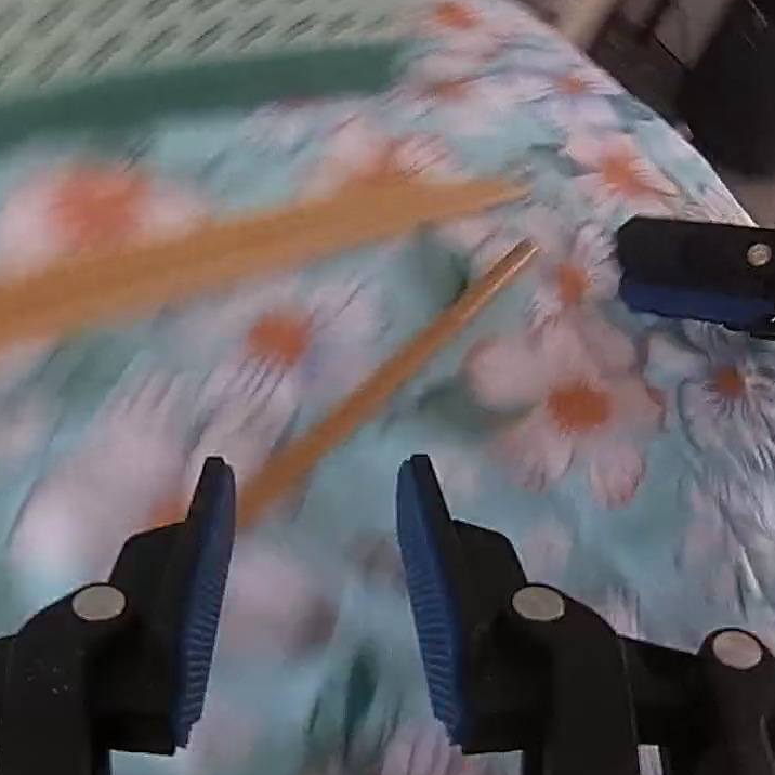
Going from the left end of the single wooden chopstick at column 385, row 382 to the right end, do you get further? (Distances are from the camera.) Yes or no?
yes
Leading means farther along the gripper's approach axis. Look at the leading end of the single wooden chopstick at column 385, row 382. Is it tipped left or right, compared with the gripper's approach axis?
right
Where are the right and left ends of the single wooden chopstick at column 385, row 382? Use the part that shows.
column 534, row 243 and column 231, row 517
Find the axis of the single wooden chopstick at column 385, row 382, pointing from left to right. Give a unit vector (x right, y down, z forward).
[0.60, -0.55, 0.58]
